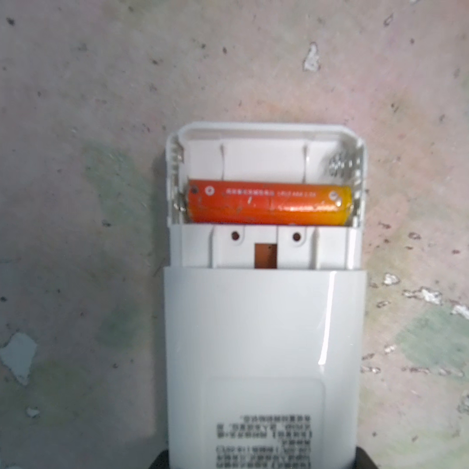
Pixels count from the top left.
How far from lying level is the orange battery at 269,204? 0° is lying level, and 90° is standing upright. 3 degrees
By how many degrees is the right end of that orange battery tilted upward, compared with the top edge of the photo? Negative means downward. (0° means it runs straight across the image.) -2
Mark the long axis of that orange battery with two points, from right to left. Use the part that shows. 352,206 and 186,202
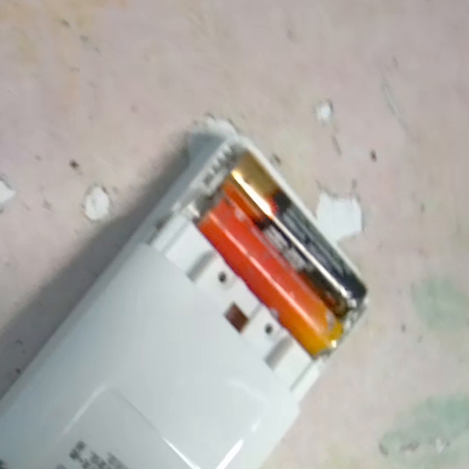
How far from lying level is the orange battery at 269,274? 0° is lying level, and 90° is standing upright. 0 degrees
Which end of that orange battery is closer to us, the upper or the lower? upper
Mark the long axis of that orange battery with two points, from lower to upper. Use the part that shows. 332,346 and 208,206
